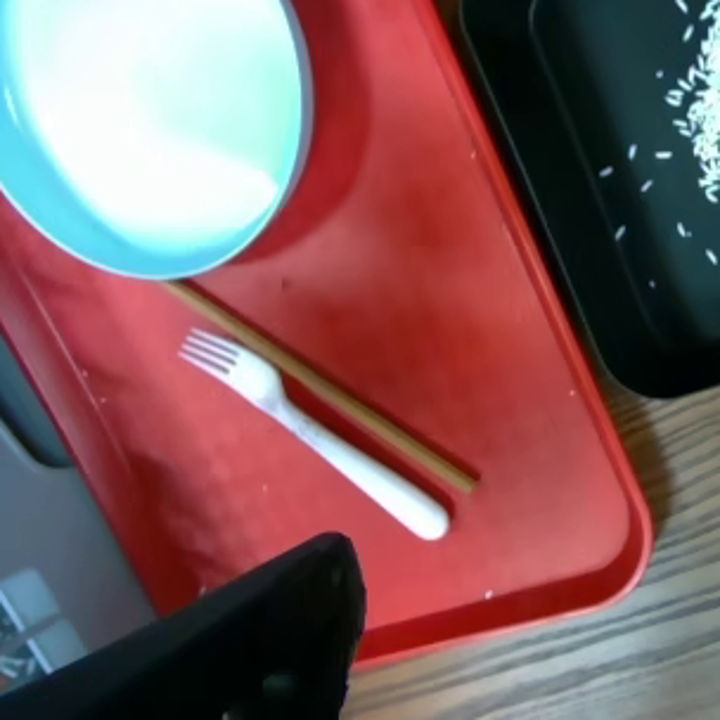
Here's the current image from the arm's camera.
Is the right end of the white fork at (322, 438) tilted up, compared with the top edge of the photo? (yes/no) No.
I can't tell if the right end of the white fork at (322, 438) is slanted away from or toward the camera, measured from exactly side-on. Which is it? Toward the camera.
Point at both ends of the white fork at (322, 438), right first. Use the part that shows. (443, 534) and (190, 332)
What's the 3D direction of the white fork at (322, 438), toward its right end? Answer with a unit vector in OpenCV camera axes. x=0.72, y=0.63, z=-0.29
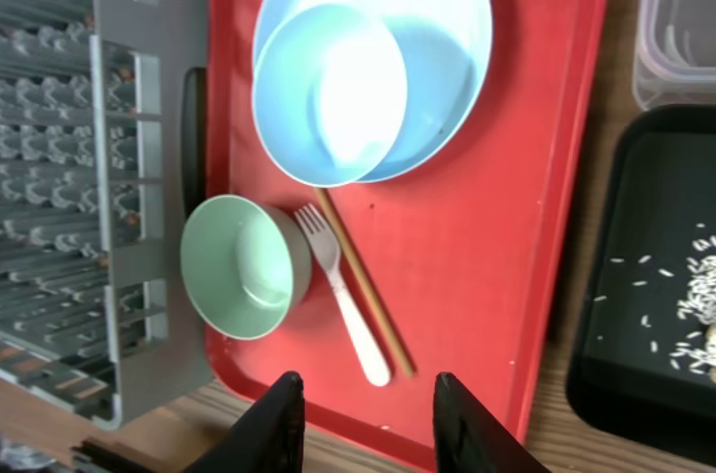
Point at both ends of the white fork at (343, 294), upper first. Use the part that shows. (306, 205) and (381, 386)
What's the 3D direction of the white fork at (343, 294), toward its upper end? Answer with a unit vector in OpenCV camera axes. x=-0.39, y=-0.92, z=0.05
